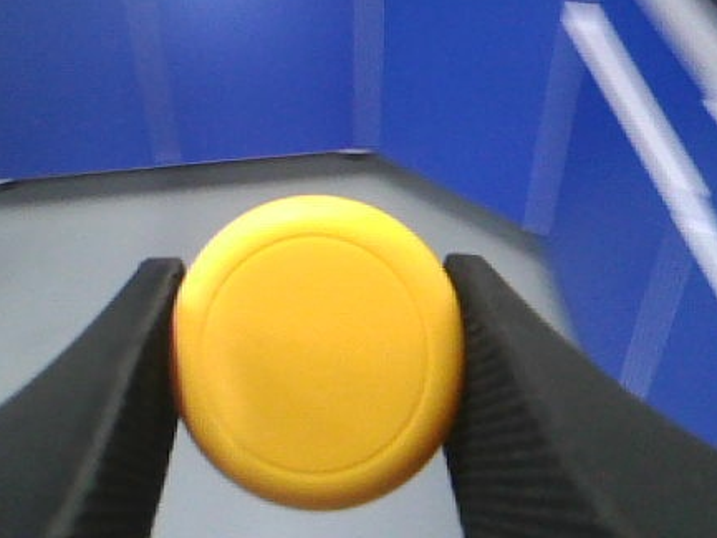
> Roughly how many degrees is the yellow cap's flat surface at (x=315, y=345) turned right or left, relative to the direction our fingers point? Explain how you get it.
Normal (right, down, forward): (0.06, -0.11, -0.99)
Fingers: (-0.06, -0.53, 0.85)
Result: Left by 1°.
